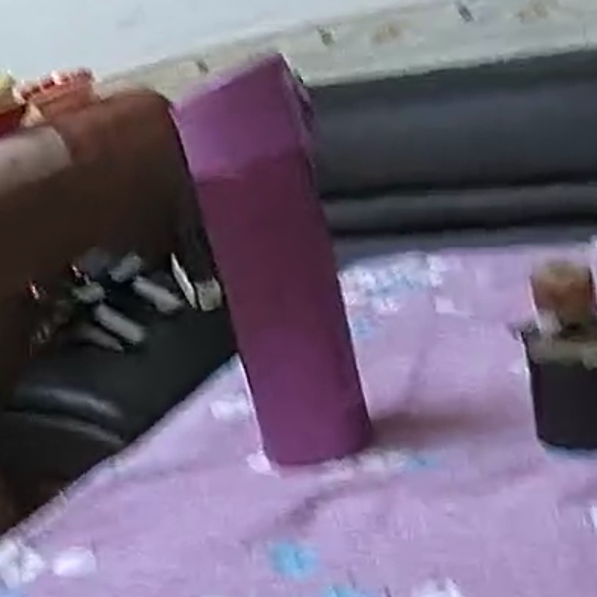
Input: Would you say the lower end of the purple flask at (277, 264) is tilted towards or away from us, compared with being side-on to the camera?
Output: Away
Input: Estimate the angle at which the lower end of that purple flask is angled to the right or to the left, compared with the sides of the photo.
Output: 14 degrees right
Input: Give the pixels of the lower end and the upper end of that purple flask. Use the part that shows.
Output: (325, 464) and (224, 67)
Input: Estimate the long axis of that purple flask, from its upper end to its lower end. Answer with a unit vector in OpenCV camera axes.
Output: (0.22, 0.93, 0.29)
